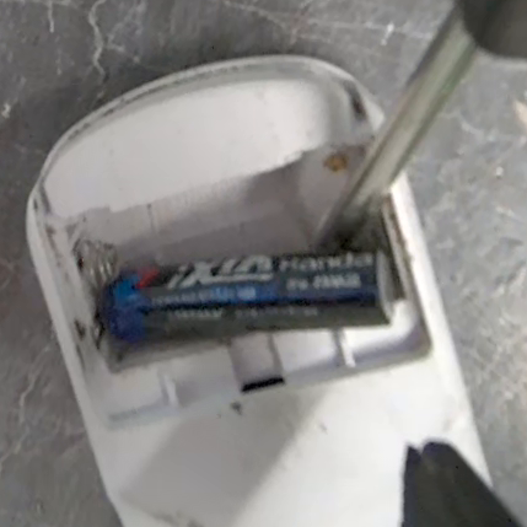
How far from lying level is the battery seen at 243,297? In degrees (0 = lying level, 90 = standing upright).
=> 7 degrees
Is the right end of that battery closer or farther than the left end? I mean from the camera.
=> Closer
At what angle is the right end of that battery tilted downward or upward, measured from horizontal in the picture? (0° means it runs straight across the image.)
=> 6 degrees upward
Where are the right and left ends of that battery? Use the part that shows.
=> 393,280 and 98,313
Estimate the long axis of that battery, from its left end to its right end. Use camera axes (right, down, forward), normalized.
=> (0.97, -0.13, -0.18)
